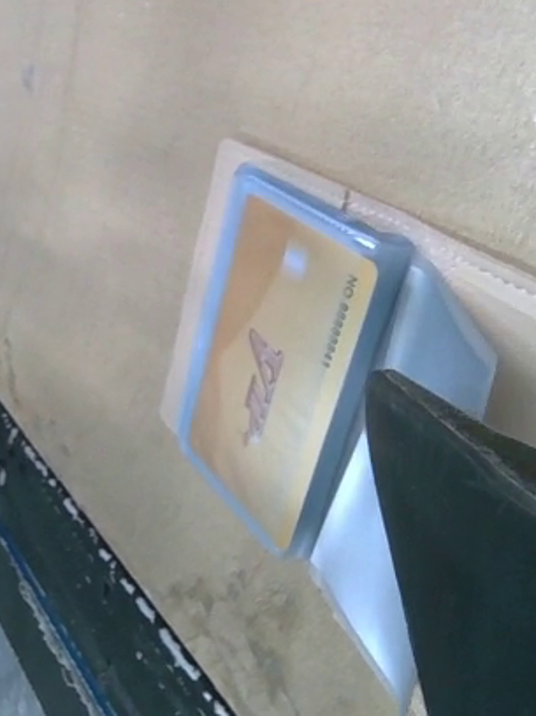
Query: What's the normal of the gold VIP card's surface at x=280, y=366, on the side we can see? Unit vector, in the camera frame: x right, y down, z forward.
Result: [-0.78, 0.07, -0.62]
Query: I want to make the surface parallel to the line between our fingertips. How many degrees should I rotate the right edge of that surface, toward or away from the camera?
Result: Turn it away from the camera by 58°.
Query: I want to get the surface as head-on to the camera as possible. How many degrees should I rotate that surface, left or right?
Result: Turn it right by 51°.
